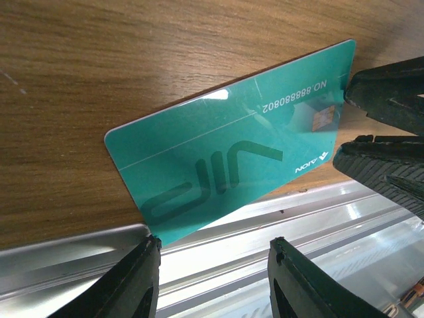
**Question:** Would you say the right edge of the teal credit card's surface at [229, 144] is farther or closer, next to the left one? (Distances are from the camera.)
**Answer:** farther

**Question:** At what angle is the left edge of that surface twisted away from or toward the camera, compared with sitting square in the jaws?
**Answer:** 27° toward

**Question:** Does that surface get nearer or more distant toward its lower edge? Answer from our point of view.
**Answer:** more distant

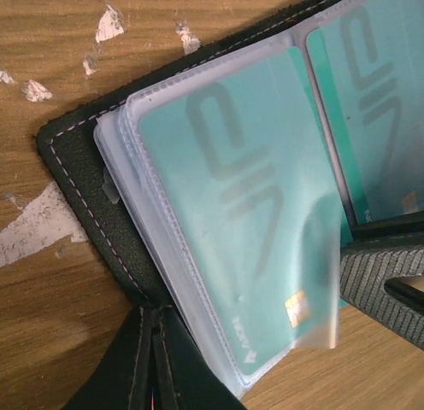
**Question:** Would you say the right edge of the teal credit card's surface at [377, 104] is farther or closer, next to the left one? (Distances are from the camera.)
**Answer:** farther

